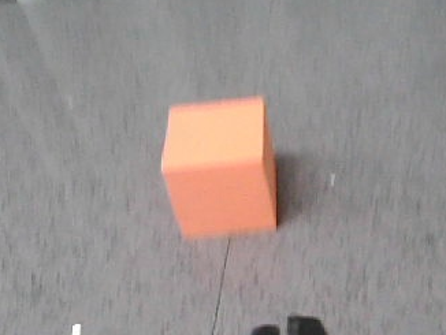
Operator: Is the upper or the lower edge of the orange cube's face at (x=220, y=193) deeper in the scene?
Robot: the lower edge
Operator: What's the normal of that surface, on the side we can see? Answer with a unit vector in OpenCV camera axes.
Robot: x=-0.03, y=0.67, z=-0.74
